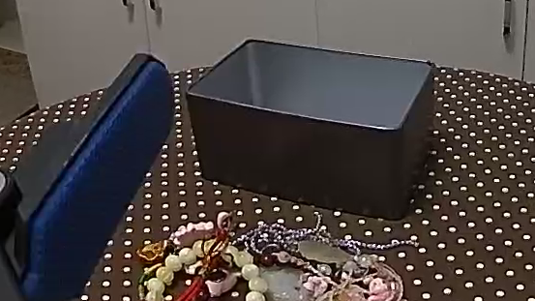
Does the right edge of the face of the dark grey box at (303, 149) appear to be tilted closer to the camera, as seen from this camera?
yep
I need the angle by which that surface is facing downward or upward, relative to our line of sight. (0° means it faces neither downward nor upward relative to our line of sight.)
36° down
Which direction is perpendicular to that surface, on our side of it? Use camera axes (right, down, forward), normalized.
x=-0.44, y=0.54, z=-0.72
